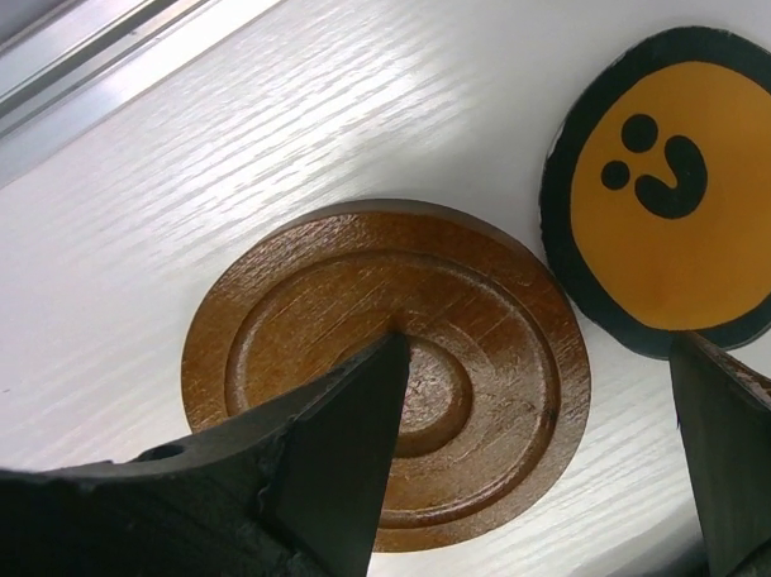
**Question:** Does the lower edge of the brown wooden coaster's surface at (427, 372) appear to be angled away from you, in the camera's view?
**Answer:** Yep.

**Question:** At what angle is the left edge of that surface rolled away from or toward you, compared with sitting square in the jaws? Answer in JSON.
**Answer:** {"direction": "toward", "degrees": 4}

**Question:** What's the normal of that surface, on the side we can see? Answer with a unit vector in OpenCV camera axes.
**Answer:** (-0.19, 0.34, -0.92)

